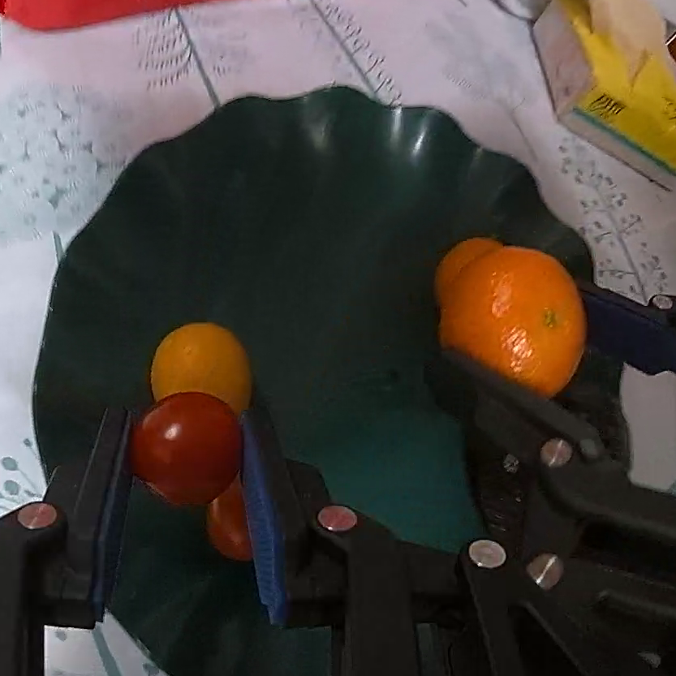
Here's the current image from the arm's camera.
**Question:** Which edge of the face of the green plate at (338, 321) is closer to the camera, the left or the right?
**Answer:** Left

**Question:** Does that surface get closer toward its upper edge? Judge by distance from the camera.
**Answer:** Nope

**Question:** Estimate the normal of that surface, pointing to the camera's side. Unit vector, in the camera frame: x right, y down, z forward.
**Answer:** [0.32, -0.22, -0.92]

